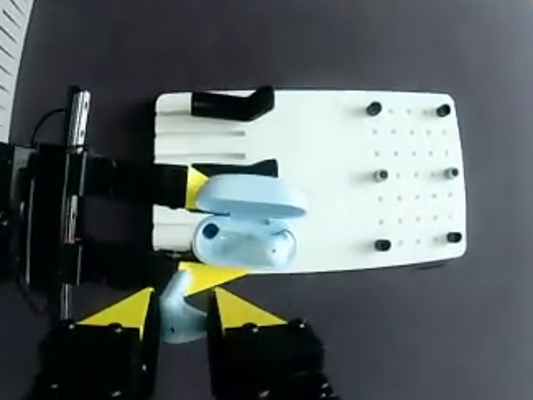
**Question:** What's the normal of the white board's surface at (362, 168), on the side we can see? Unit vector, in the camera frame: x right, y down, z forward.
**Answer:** x=0.07, y=-0.07, z=-0.99

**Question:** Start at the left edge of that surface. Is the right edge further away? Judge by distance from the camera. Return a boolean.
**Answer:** True

